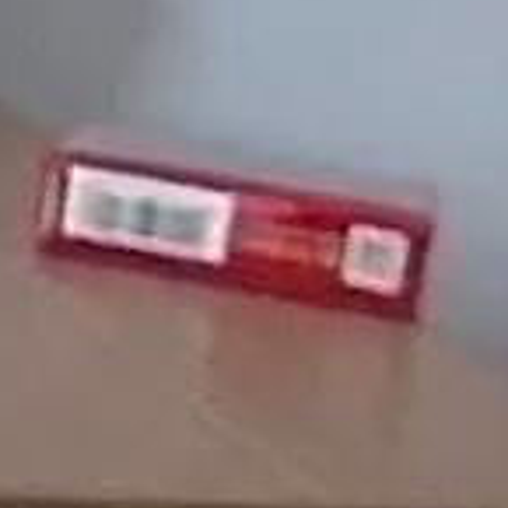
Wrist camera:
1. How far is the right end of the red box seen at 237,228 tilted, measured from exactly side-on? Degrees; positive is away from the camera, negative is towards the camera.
-2
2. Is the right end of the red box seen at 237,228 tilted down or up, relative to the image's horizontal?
Down.
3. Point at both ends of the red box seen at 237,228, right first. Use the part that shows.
430,268 and 42,188
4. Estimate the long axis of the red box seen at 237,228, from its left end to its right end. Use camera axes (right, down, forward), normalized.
x=0.98, y=0.20, z=-0.03
